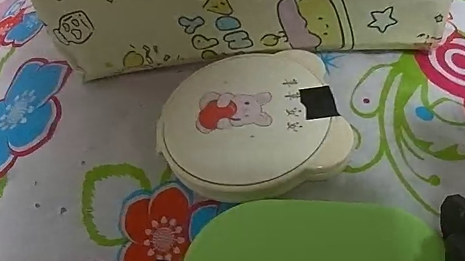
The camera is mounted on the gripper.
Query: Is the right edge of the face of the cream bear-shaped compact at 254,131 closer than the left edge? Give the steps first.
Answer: Normal (right, down, forward): [-0.18, -0.61, -0.77]
Result: yes
